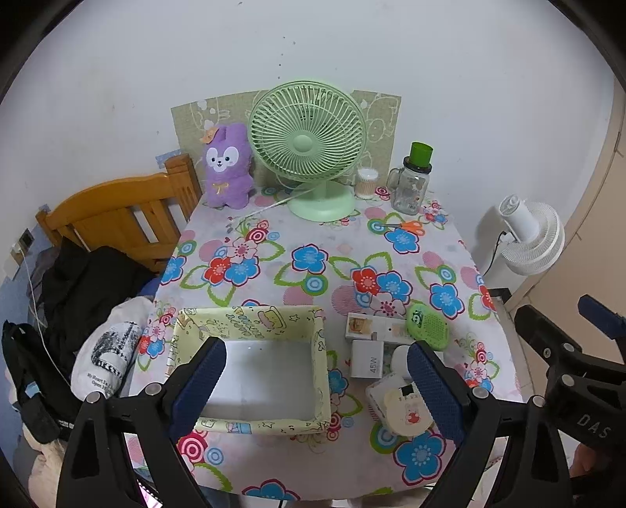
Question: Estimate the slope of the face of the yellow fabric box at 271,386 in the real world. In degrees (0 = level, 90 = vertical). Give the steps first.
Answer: Normal (right, down, forward): (0.01, -0.68, -0.73)
Up: (0.00, -0.68, -0.73)
Result: 1°

